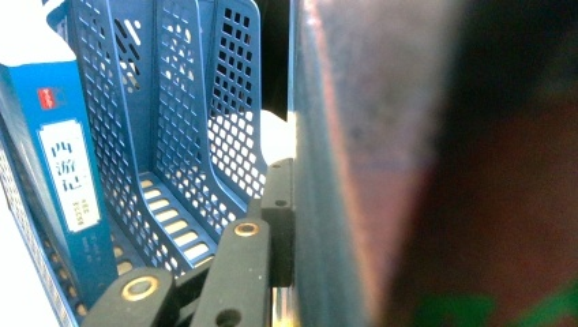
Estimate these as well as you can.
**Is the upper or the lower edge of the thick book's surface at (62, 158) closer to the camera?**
upper

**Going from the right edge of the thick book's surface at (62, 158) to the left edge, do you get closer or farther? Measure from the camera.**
closer

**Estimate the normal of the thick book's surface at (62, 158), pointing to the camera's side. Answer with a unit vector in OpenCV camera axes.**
x=0.76, y=0.51, z=-0.40

